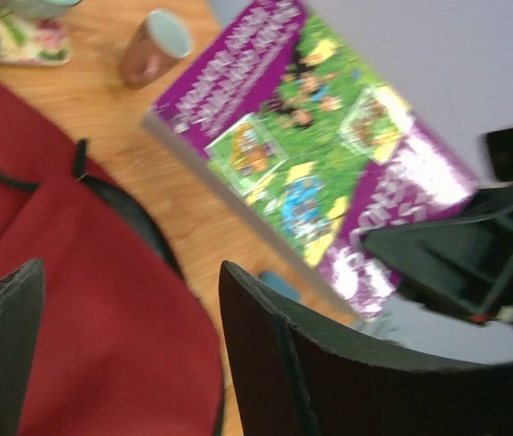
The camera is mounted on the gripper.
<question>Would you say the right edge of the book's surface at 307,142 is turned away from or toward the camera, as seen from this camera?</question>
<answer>away from the camera</answer>
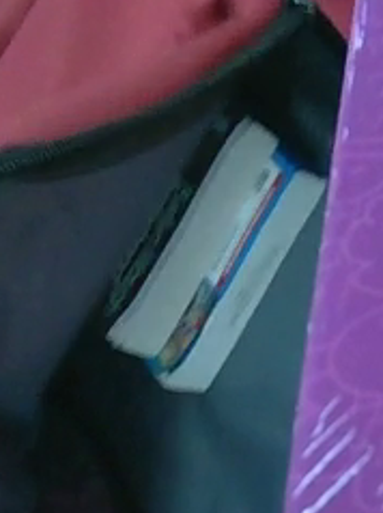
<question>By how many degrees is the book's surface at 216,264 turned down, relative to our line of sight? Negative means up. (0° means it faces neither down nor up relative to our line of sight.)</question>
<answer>23</answer>
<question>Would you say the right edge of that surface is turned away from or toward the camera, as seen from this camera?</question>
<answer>away from the camera</answer>
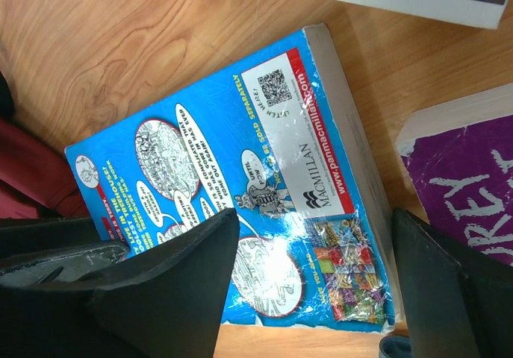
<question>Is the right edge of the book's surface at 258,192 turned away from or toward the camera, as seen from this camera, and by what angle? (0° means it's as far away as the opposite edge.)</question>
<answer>toward the camera by 38 deg</answer>
